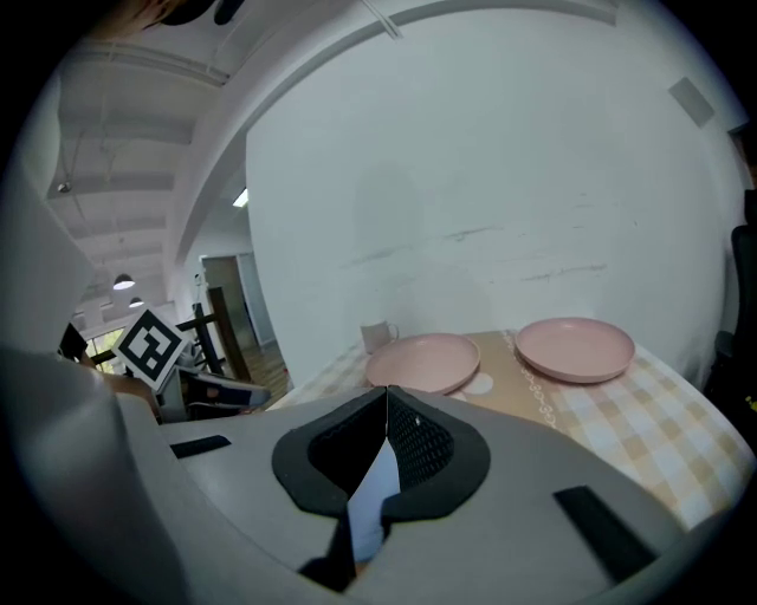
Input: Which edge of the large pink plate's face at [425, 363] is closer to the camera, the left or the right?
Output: right
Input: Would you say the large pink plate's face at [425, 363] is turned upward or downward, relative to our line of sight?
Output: up
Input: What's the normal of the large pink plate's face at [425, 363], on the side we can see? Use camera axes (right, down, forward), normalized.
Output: x=-0.23, y=-0.96, z=-0.17
